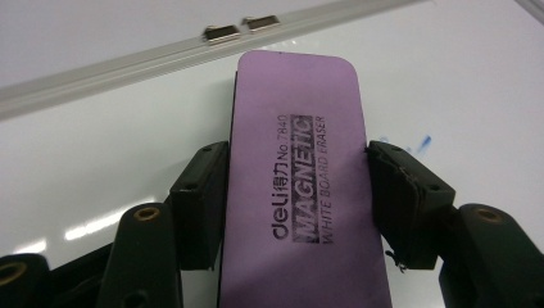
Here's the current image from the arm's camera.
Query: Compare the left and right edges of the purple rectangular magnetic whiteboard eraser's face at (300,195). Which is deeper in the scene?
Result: The right edge
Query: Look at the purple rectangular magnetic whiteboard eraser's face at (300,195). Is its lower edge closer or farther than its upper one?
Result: Closer
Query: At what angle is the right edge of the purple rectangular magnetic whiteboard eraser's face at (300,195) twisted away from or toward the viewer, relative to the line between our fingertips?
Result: 7° away from the viewer
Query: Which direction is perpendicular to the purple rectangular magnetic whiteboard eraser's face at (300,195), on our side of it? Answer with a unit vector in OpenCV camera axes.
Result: x=0.11, y=-0.42, z=-0.90
